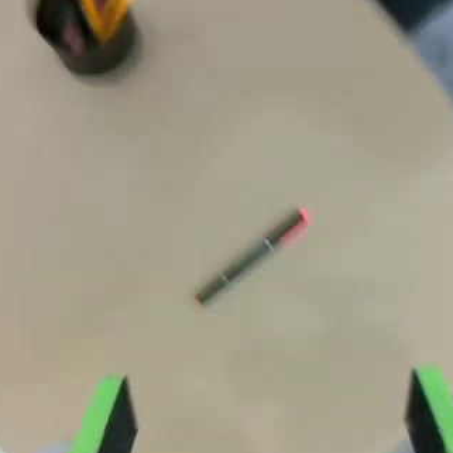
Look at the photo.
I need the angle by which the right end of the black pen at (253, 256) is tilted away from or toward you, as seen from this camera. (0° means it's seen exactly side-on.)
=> 3° away
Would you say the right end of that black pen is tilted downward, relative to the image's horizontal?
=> No
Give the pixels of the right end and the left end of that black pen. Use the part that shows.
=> (309, 212) and (196, 300)
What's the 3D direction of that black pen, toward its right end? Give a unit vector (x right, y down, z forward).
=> [0.79, -0.61, 0.05]
